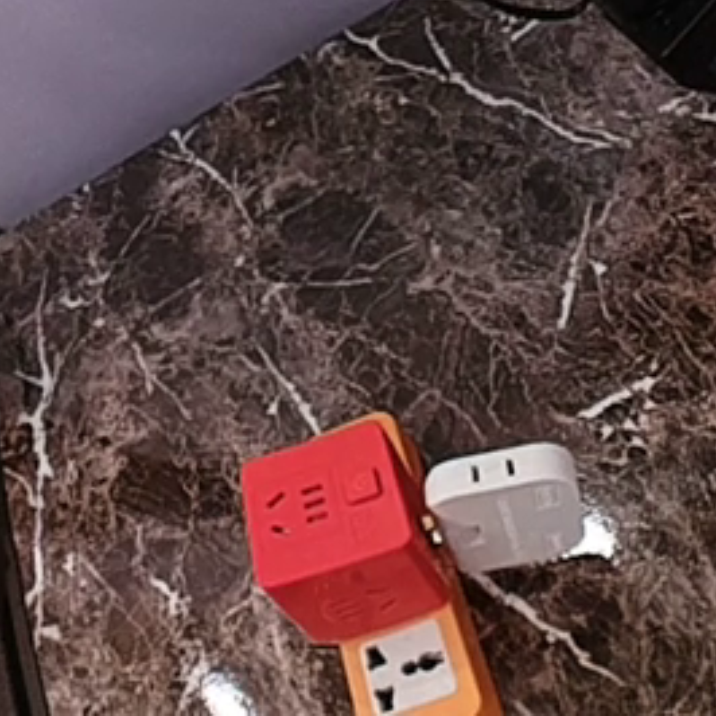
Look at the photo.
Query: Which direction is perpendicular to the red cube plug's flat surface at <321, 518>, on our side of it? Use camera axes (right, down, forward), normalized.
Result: [-0.31, -0.60, -0.74]
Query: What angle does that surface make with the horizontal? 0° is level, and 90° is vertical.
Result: 4 degrees
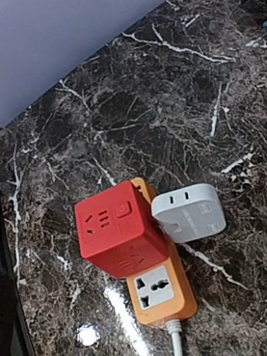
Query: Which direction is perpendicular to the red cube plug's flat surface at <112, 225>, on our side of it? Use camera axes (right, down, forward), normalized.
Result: [-0.42, -0.53, -0.74]
